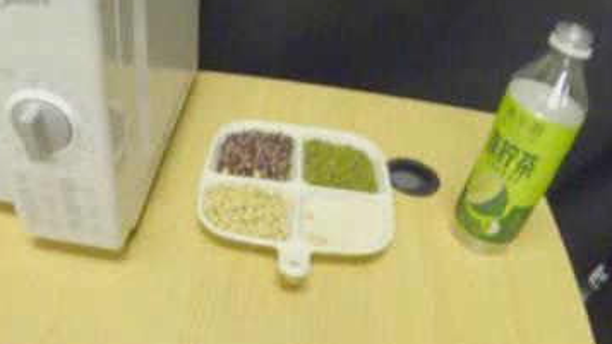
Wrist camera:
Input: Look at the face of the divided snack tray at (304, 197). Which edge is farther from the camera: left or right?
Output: Right
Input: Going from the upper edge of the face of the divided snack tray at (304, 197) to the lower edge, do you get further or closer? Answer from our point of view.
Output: Closer
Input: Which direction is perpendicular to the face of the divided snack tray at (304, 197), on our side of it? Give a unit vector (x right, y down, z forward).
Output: [0.16, -0.78, -0.60]
